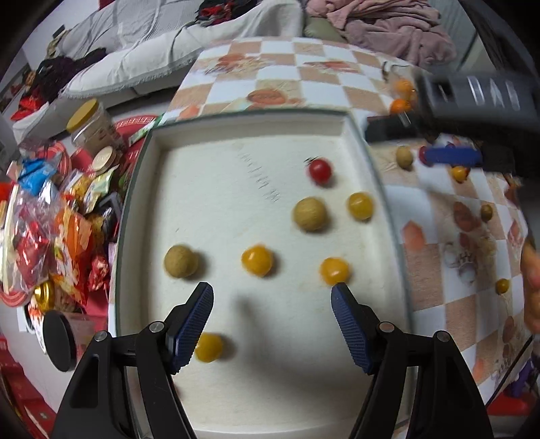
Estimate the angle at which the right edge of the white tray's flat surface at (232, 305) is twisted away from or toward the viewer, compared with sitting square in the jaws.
0°
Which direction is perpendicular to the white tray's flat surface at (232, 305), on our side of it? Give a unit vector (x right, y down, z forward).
[0.00, -0.40, -0.92]
